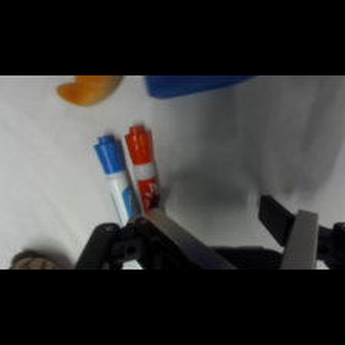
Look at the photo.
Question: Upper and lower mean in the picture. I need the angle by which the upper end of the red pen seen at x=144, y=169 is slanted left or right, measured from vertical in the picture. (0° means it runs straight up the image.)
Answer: 13° left.

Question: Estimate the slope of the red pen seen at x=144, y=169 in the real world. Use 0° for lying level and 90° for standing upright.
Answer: 2°.

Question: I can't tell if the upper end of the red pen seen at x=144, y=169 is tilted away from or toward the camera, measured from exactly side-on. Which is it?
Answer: Toward the camera.

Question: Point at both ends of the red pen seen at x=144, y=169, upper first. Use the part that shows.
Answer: x=135, y=126 and x=153, y=210

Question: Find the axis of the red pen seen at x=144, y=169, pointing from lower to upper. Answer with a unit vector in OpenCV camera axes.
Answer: (-0.18, -0.96, -0.22)

